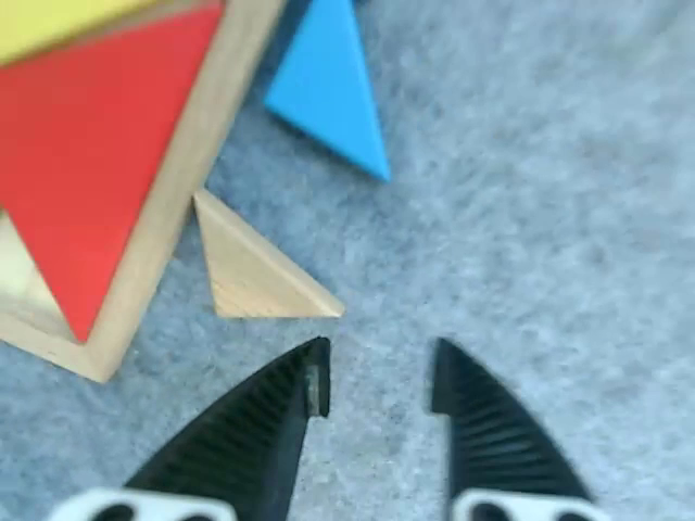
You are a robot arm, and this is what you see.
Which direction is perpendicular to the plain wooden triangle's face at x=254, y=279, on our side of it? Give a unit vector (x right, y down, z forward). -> x=-0.05, y=0.39, z=-0.92
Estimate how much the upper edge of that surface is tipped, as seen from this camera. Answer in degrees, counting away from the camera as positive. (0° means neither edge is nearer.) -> -26
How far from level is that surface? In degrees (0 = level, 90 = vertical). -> 1 degree.
